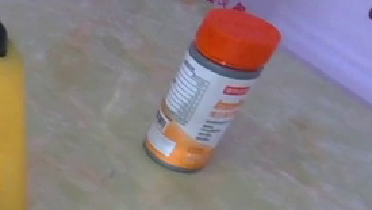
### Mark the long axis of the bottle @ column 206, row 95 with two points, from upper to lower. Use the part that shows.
column 249, row 13 and column 169, row 168

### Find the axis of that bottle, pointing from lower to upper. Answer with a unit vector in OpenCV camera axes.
(0.36, -0.84, -0.41)

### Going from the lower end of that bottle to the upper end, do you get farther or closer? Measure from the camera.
closer

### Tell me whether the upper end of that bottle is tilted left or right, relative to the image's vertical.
right

